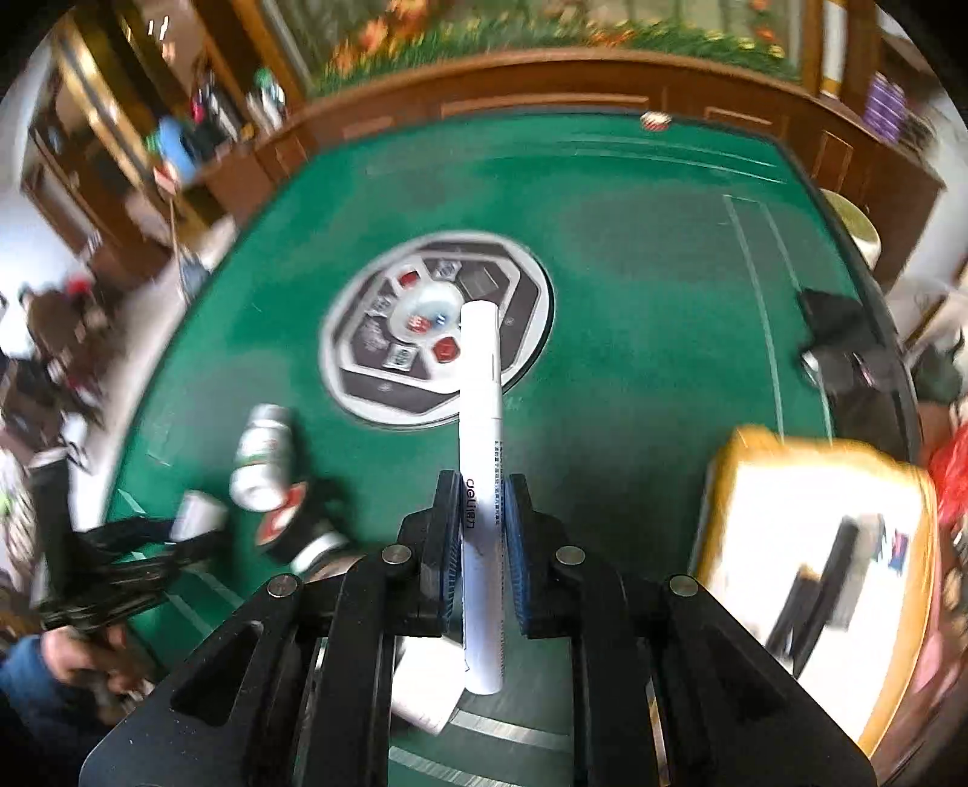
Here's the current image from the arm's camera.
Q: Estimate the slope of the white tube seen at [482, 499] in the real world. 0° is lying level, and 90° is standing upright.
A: 18°
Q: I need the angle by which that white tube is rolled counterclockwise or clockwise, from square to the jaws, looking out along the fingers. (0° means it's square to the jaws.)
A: CCW by 1°
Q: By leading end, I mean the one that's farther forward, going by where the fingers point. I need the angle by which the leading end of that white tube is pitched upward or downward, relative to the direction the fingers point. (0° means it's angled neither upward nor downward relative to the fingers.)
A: up by 66°
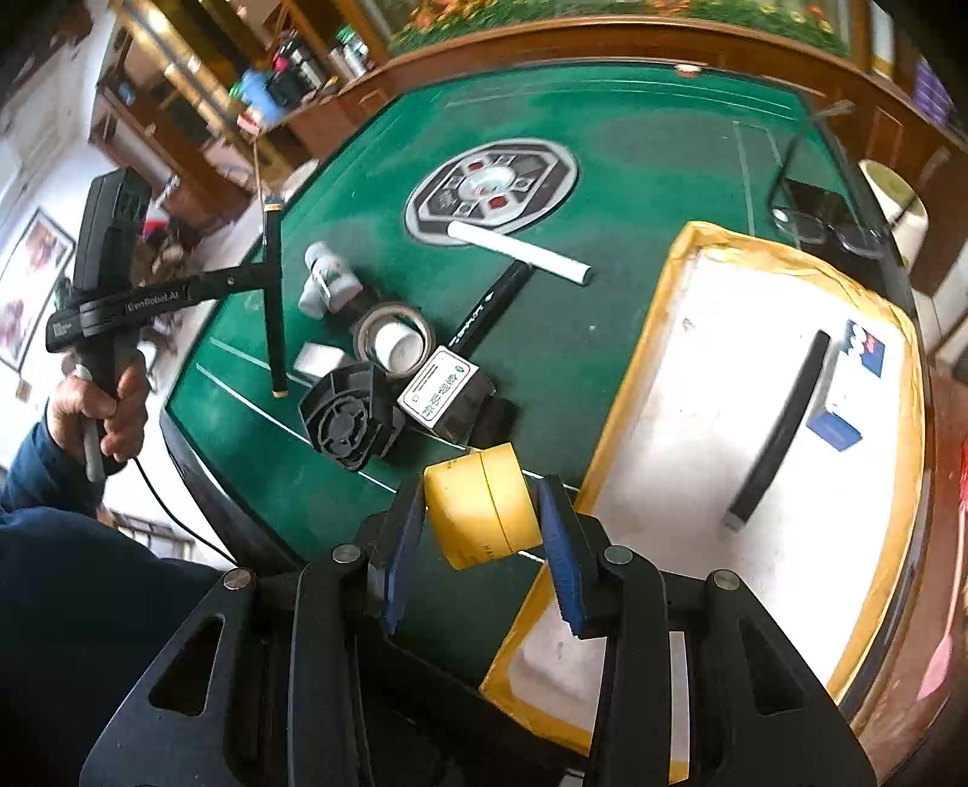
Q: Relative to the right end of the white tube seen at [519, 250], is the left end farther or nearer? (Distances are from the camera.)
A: farther
